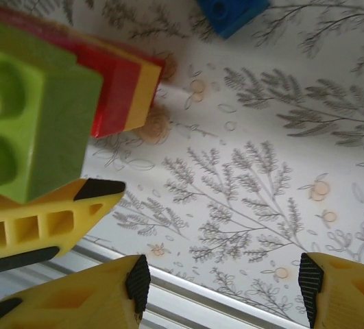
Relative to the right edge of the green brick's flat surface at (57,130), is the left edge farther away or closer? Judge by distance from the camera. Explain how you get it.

Normal (right, down, forward): x=0.88, y=0.42, z=-0.23
Result: Closer

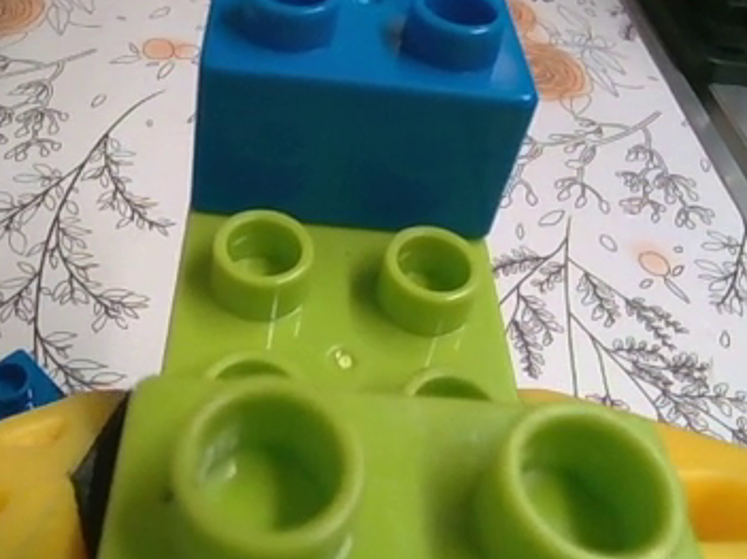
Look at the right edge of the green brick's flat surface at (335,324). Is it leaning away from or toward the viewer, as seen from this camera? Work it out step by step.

Normal (right, down, forward): x=0.16, y=-0.62, z=-0.77
Result: Away

